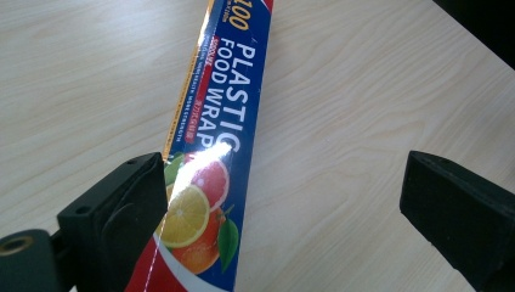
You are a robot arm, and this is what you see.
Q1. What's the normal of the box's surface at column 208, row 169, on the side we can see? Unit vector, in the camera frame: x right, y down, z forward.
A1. x=0.26, y=-0.39, z=-0.89

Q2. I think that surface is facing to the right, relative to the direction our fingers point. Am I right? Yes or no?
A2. yes

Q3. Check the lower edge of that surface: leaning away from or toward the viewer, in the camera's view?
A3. toward

